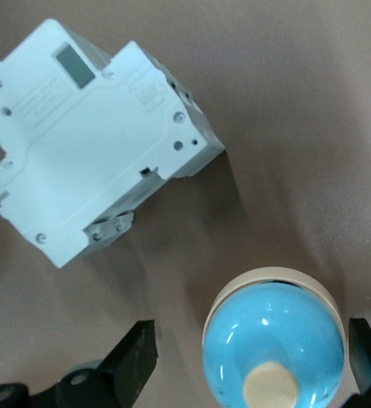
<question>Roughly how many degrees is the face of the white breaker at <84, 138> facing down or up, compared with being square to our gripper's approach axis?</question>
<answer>0°</answer>
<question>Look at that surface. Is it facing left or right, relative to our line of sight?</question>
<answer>left</answer>
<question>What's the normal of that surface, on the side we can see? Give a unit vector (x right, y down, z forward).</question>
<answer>x=-0.29, y=0.12, z=-0.95</answer>
